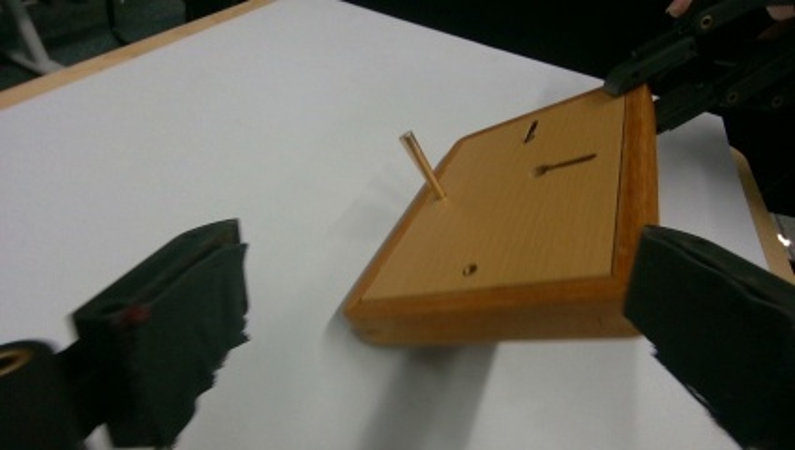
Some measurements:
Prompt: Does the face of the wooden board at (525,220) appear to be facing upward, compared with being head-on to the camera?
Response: yes

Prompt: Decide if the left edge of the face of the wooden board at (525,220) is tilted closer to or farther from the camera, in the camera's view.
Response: farther

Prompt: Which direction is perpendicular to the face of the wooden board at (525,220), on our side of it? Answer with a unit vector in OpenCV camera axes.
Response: (-0.46, -0.78, -0.42)

